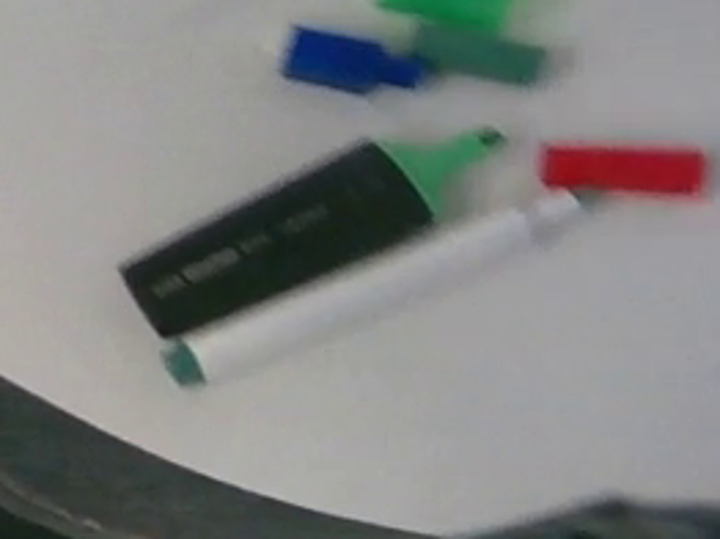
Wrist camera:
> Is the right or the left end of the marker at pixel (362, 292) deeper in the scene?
the right end
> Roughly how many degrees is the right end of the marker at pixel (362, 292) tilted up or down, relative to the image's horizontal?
up by 23 degrees
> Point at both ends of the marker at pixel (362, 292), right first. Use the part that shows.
(585, 199) and (170, 373)
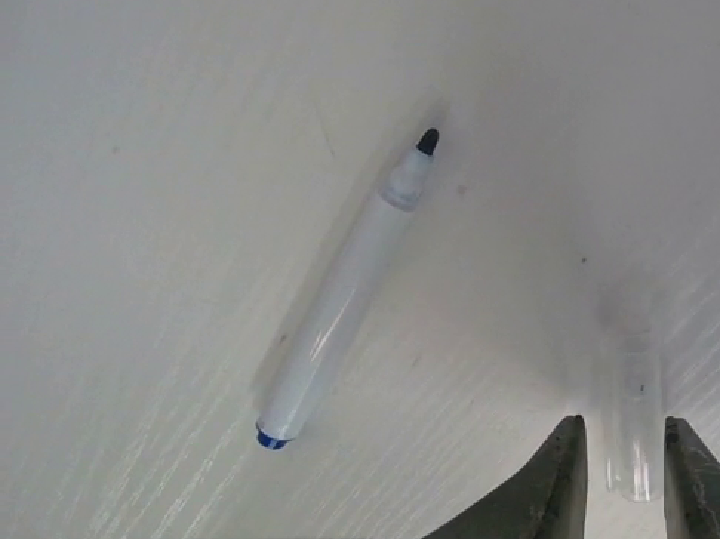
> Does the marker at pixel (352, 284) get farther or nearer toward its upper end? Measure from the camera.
nearer
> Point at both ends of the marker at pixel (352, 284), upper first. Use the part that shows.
(431, 127) and (271, 448)
